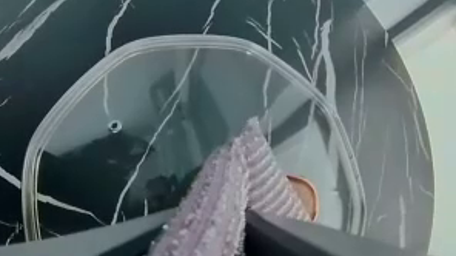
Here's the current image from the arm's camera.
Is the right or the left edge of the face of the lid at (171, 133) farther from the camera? the right edge
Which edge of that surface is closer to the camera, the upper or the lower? the lower edge
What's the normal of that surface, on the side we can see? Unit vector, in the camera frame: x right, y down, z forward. x=0.36, y=-0.26, z=-0.90
